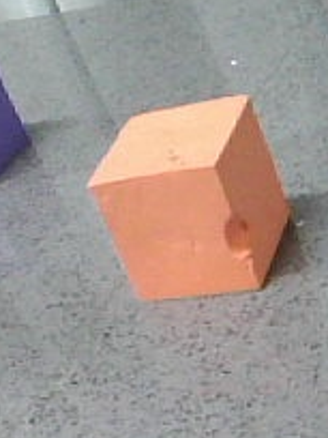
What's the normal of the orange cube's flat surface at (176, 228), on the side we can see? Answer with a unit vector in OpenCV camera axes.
(-0.32, 0.54, -0.78)

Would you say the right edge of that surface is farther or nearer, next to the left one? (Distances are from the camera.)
nearer

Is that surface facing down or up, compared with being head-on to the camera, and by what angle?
down by 35 deg

